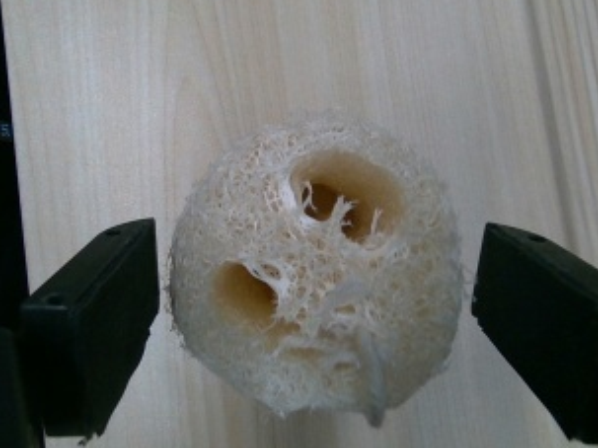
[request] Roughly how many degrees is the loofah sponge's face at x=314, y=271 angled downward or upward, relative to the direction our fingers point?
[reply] 31 degrees up.
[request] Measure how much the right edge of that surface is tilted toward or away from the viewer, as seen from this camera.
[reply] 1 degree toward.
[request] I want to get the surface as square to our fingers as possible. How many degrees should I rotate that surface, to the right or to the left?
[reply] Turn it 8 degrees right.
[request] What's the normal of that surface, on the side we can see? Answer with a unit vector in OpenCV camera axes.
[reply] (-0.06, -0.20, -0.98)
